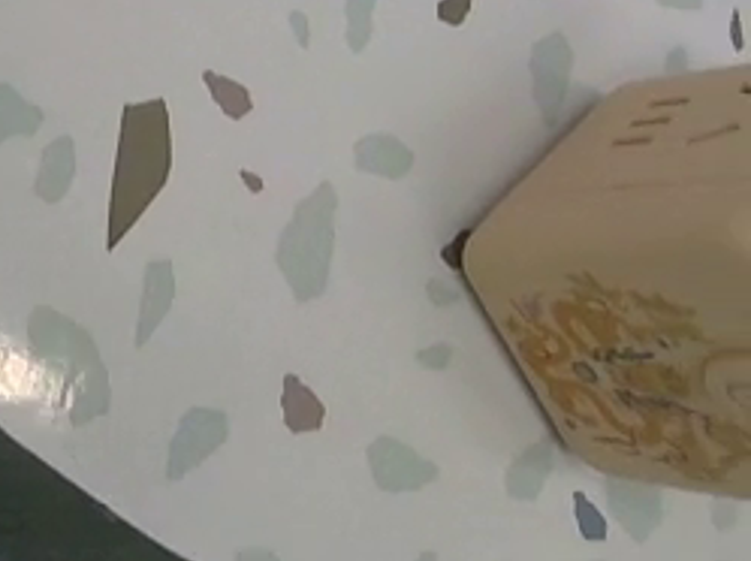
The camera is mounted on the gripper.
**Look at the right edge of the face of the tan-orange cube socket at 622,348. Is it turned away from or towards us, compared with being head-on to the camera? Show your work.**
Normal (right, down, forward): (-0.56, 0.60, -0.57)
Result: Towards.

